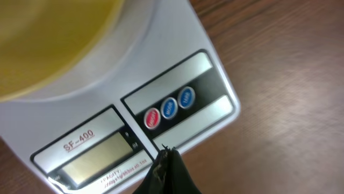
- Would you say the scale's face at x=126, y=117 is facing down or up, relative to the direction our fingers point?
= up
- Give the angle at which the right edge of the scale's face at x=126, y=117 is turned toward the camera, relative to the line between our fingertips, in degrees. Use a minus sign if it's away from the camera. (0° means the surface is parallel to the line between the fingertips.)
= -9
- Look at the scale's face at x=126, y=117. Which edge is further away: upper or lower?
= the lower edge
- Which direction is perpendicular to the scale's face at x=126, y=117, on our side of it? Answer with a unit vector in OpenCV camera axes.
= [0.16, 0.22, -0.96]
